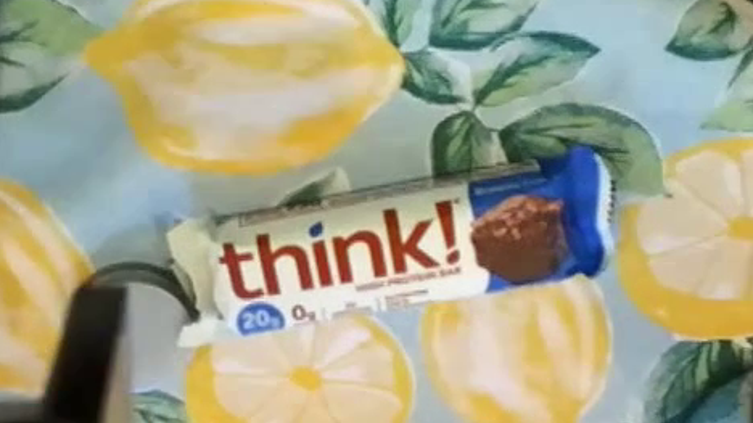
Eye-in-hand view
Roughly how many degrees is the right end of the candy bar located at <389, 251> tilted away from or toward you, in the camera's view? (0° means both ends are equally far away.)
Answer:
1 degree away.
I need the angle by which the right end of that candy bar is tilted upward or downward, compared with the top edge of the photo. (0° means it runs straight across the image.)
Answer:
10 degrees up.
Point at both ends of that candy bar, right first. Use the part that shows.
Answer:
<616, 213> and <173, 288>
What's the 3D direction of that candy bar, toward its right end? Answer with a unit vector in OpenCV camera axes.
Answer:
[0.98, -0.17, 0.01]
